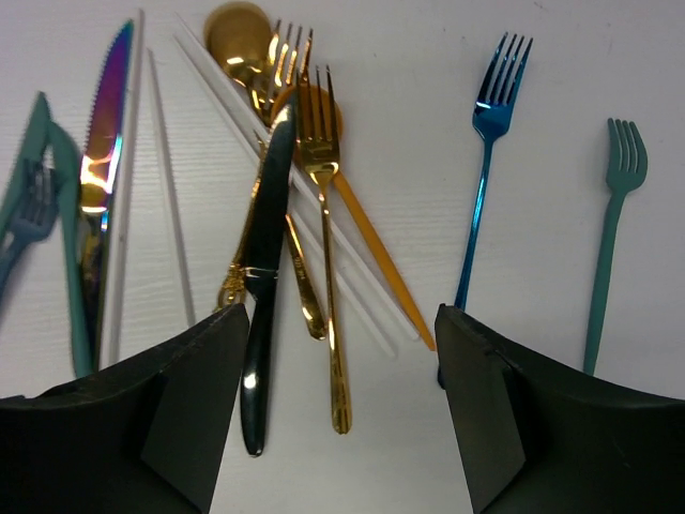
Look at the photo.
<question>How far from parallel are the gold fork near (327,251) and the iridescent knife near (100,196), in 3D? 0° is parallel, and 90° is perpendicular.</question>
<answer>11°</answer>
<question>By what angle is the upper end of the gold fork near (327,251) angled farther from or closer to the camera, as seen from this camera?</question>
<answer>closer by 6°</answer>
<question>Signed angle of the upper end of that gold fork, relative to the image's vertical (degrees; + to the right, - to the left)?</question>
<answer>-5</answer>
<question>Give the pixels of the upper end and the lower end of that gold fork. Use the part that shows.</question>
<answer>(312,68) and (343,433)</answer>
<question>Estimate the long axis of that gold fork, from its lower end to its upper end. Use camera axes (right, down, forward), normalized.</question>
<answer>(-0.08, -0.99, -0.10)</answer>
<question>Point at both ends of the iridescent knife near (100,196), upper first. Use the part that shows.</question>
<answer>(117,14) and (85,369)</answer>
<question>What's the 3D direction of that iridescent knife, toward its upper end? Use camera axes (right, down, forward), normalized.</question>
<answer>(0.09, -1.00, -0.01)</answer>
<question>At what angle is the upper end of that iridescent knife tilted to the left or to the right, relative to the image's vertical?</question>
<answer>right by 5°</answer>
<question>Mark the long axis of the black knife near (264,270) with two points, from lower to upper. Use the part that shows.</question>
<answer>(249,455) and (280,92)</answer>
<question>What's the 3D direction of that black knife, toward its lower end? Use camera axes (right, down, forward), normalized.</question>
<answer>(-0.10, 0.99, 0.07)</answer>
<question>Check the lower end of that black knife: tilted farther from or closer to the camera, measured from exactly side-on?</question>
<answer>farther</answer>
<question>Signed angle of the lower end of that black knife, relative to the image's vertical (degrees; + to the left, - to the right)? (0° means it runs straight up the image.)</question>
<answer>5</answer>
